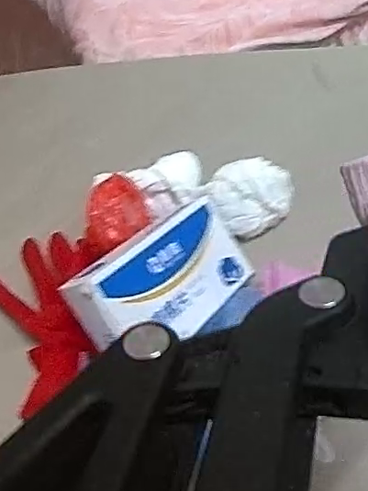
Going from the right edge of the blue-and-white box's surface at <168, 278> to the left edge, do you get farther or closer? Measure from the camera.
closer
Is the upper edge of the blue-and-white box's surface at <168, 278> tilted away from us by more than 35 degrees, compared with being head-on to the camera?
no
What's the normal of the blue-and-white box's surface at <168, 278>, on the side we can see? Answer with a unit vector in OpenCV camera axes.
(0.60, -0.28, -0.74)
